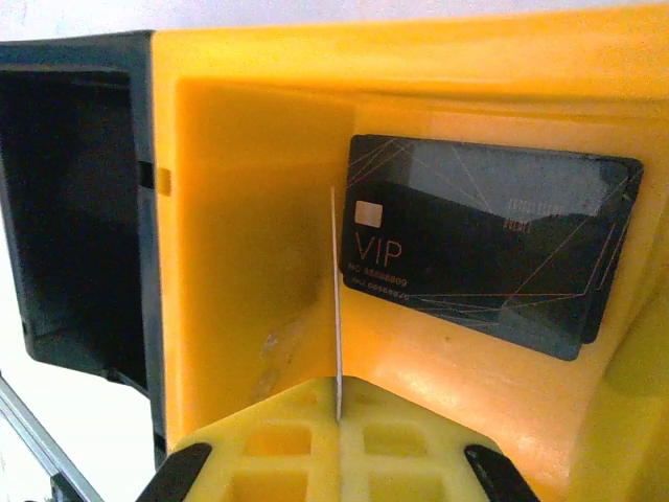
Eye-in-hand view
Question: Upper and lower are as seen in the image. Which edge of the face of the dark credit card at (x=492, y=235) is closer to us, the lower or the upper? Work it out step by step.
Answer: Normal (right, down, forward): (-0.57, 0.22, -0.79)
Result: the upper edge

